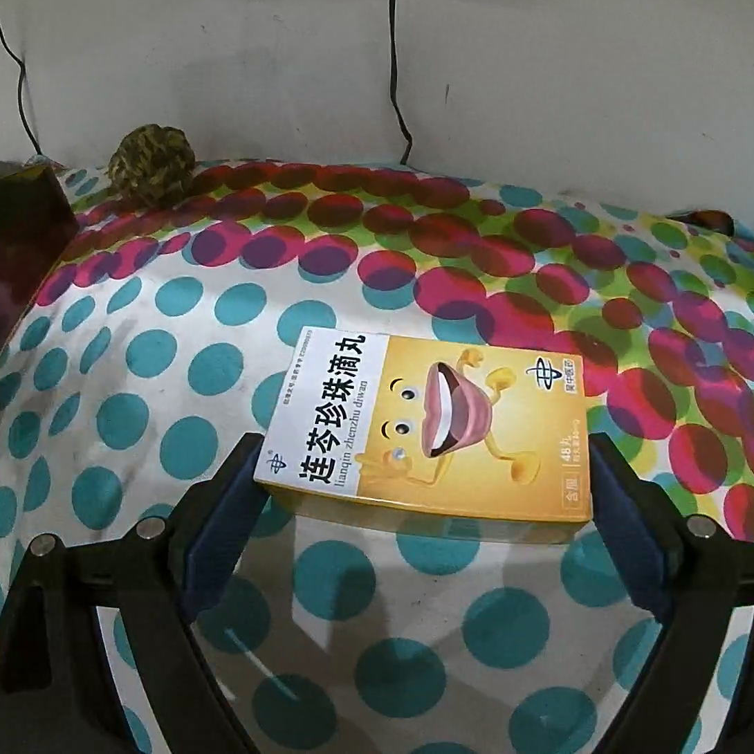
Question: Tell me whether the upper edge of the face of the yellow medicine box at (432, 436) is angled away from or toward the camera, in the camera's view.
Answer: away

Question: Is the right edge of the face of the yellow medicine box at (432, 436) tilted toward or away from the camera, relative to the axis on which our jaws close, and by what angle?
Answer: 1° away

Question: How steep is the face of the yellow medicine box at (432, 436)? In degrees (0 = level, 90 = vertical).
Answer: 3°

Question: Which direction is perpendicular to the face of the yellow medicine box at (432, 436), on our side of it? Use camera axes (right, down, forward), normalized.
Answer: [-0.07, -0.50, -0.86]

